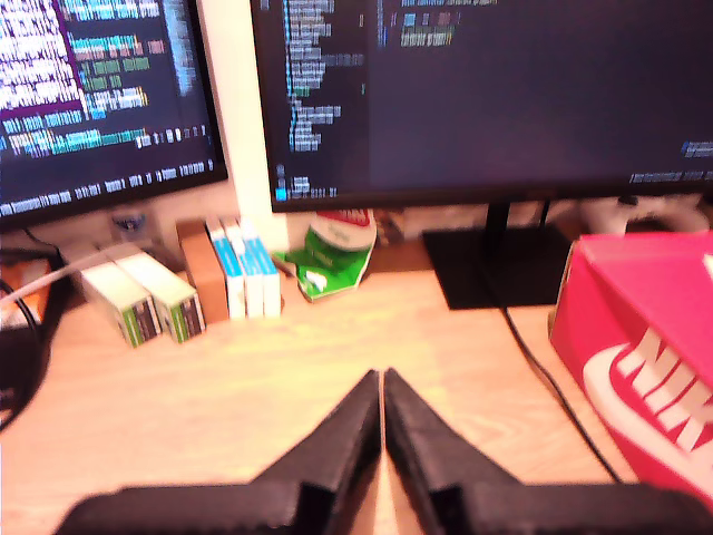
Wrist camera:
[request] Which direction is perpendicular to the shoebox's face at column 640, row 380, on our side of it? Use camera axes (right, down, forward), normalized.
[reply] [-0.99, 0.04, -0.12]
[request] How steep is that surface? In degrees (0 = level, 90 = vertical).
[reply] 88°
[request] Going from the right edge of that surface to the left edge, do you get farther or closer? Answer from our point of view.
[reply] farther
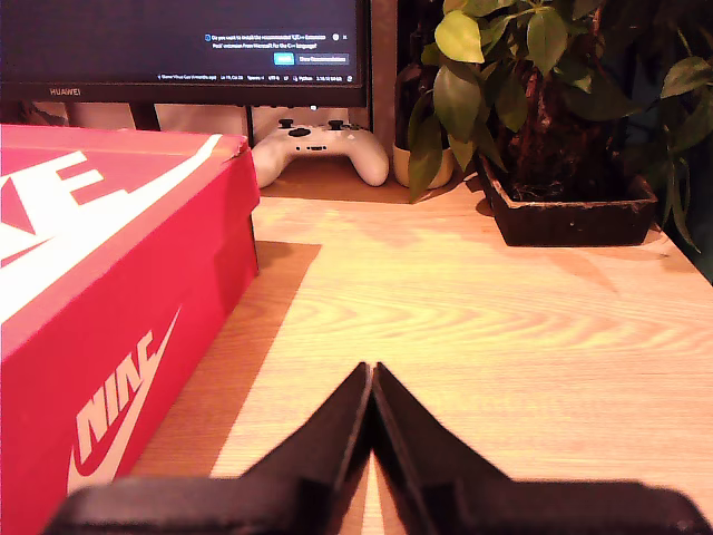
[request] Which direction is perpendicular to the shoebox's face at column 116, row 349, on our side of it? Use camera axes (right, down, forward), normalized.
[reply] [0.98, 0.13, -0.13]
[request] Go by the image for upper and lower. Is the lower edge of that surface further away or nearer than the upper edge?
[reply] further away
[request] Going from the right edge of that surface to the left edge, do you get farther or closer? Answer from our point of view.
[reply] closer
